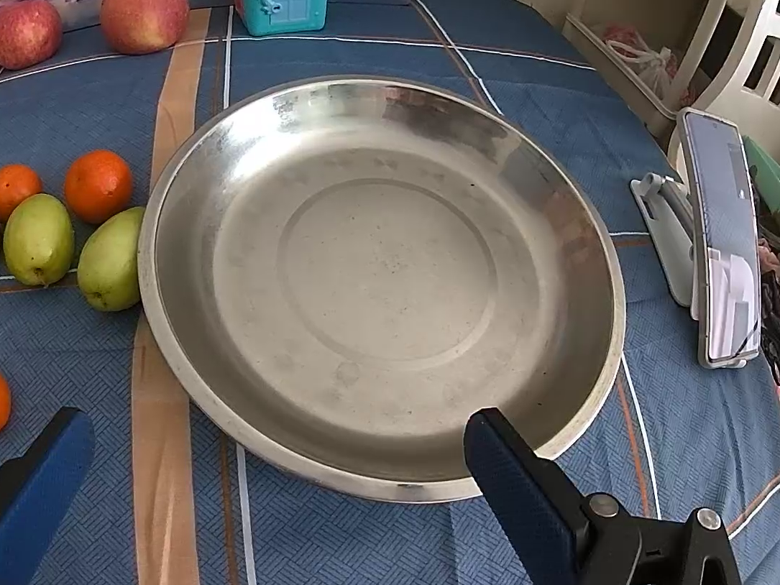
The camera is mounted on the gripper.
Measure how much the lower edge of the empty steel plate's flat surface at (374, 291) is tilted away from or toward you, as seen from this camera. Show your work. Normal (right, down, forward): x=0.21, y=-0.49, z=-0.84
Result: toward by 30 degrees
